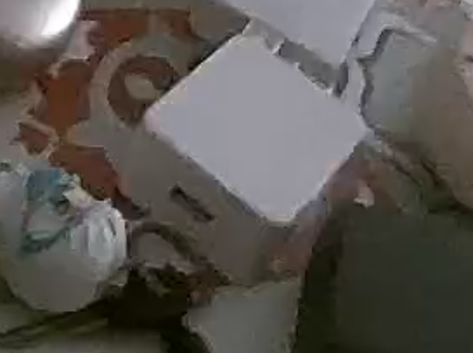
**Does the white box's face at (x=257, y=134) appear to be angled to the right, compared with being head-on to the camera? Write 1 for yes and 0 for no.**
1

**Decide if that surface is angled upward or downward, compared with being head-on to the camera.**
Up

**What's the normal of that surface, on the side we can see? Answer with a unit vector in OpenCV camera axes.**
(0.37, -0.67, -0.65)

